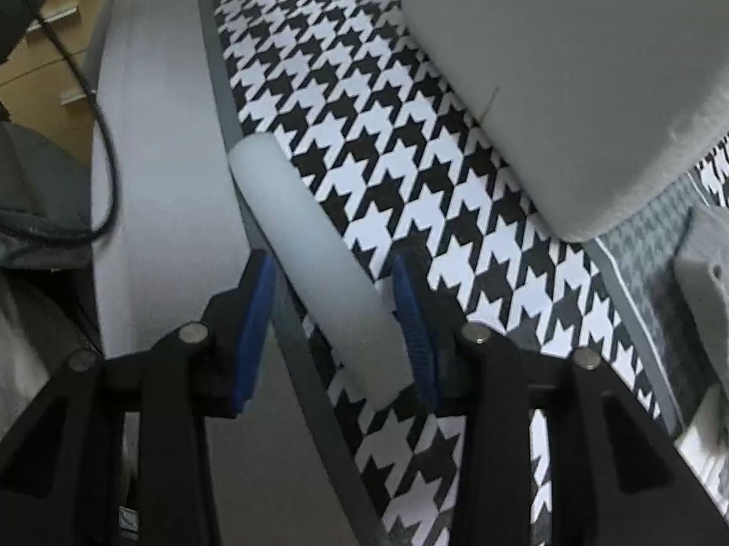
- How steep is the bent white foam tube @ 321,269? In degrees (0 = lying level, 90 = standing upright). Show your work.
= Ends: upper 245,138; lower 404,395
Axis, lower to upper (right, down, forward): x=-0.54, y=-0.82, z=0.19
Up: x=0.09, y=-0.32, z=-0.94
Result: 2°
